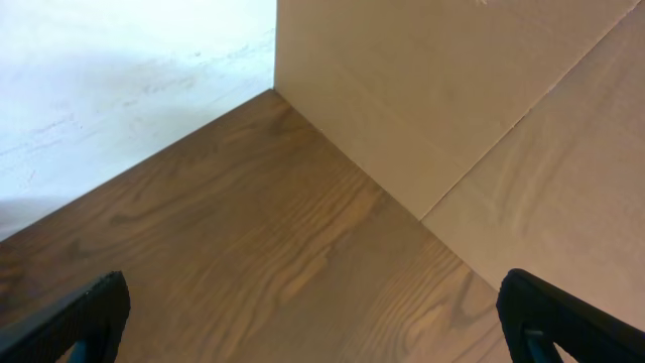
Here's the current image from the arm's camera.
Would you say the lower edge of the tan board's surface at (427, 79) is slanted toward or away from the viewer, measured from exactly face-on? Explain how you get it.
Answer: Normal (right, down, forward): (-0.72, 0.55, -0.43)
Result: Away.
